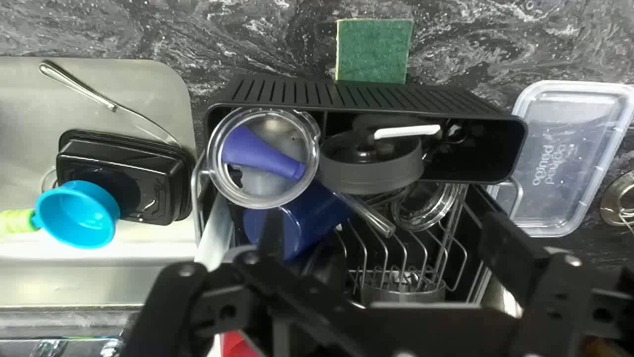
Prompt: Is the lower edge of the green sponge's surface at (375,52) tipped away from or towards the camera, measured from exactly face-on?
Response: away

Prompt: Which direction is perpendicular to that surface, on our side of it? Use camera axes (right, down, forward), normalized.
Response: [0.05, 0.48, -0.88]

